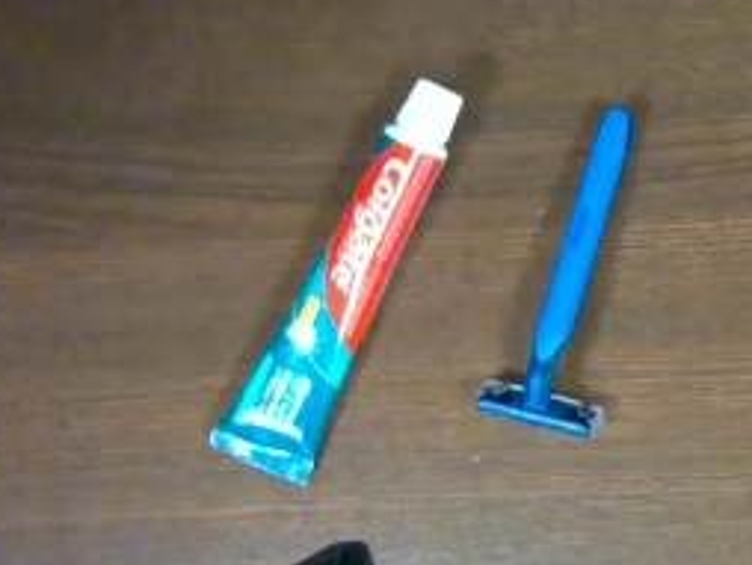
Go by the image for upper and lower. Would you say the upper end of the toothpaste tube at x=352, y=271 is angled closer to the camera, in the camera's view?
yes

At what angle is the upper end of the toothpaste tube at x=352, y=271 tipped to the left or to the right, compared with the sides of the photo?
right by 26°

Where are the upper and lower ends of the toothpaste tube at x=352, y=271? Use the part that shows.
x=442, y=86 and x=255, y=472

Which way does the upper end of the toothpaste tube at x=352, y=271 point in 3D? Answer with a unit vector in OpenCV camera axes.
x=0.39, y=-0.91, z=-0.16

